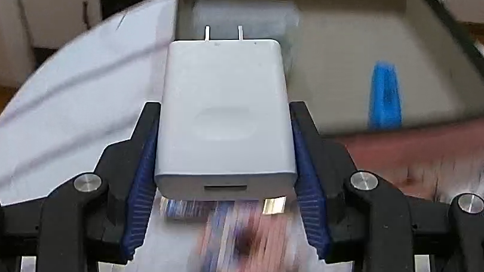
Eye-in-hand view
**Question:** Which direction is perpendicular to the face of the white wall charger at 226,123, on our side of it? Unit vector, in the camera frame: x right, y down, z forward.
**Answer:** (0.03, -0.54, -0.84)

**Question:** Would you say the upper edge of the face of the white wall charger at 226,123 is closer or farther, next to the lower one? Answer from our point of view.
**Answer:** farther

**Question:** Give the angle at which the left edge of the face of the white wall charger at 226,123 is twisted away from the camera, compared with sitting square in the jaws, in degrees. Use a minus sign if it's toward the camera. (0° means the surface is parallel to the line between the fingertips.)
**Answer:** 2

